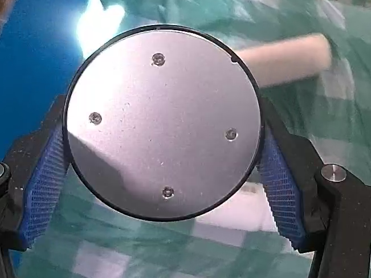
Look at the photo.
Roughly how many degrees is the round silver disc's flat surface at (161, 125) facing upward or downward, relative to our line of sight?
5° downward
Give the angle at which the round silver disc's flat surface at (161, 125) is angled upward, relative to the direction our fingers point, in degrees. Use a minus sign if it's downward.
27
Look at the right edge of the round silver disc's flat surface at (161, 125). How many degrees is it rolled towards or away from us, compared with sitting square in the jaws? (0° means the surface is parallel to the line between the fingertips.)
1° towards us
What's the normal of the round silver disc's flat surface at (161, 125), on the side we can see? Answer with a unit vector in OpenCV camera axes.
x=0.05, y=0.14, z=-0.99
